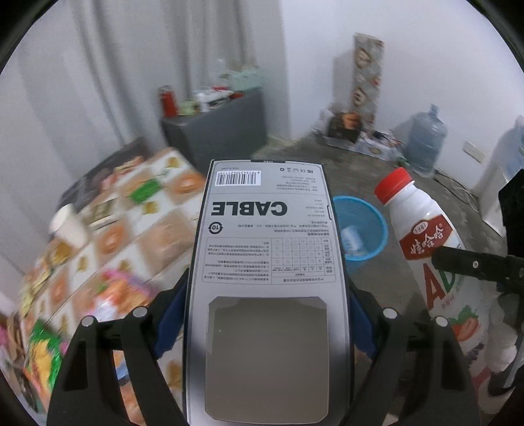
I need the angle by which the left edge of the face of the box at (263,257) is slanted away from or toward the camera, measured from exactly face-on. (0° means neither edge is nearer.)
1 deg toward the camera
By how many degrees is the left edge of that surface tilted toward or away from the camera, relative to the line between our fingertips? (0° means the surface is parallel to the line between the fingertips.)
0 deg
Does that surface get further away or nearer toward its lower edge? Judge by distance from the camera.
nearer
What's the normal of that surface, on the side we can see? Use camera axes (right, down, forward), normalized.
[0.02, -0.55, -0.83]
